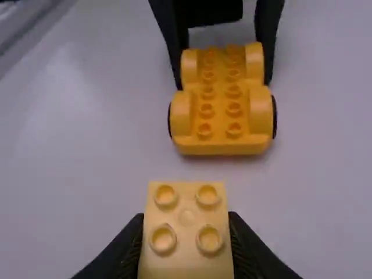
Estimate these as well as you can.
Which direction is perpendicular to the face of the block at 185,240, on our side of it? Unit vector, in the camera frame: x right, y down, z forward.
x=-0.04, y=-0.57, z=-0.82
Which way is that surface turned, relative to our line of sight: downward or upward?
Upward.
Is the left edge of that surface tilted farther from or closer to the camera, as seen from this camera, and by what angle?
2 deg farther from the camera.
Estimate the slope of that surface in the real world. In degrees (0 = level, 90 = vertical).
8 deg.
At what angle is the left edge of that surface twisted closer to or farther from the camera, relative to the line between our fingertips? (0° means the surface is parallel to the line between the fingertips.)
1 deg farther from the camera.
